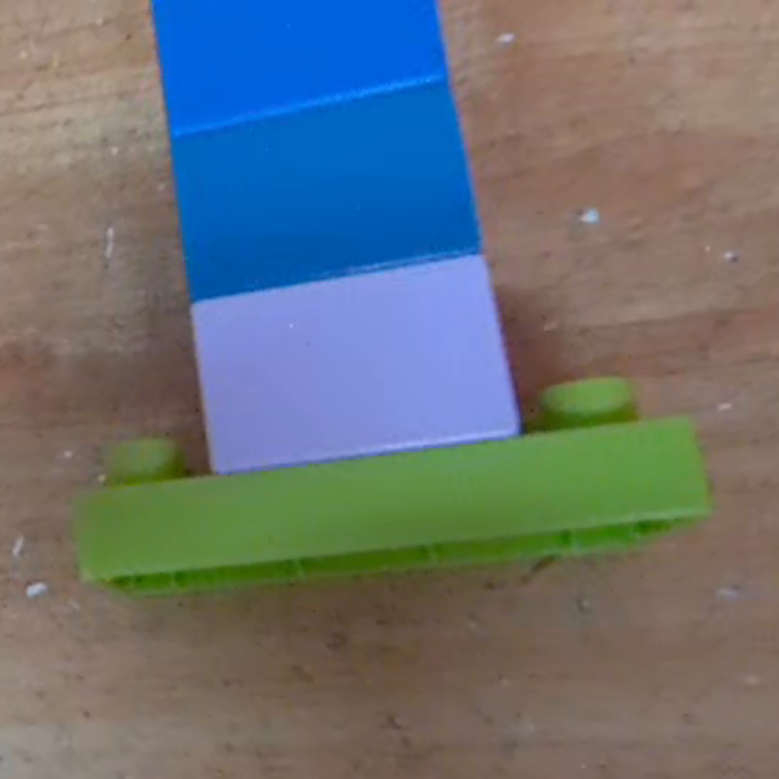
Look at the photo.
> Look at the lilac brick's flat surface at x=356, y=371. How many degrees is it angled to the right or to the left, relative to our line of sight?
1° to the right
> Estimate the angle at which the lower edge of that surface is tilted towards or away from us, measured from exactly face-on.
13° towards us
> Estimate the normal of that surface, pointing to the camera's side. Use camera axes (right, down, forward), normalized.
(0.04, -0.22, -0.98)
